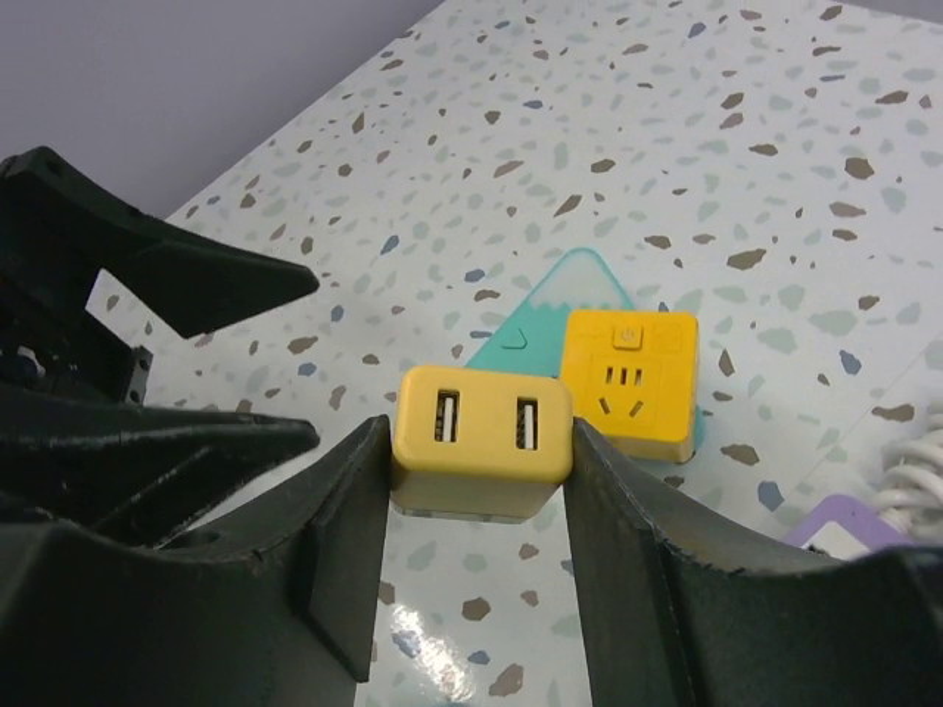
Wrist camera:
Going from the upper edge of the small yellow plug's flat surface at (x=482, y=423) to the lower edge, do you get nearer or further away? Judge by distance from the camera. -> nearer
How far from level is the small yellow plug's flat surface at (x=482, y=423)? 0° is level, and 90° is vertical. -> 24 degrees
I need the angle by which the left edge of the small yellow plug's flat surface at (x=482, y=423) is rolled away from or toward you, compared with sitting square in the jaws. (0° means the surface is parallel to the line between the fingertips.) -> 7 degrees toward me
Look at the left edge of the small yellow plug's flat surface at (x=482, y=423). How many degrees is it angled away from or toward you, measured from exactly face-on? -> 7 degrees toward me
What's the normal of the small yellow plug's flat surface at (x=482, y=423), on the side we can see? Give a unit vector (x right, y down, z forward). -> [0.10, -0.45, -0.89]
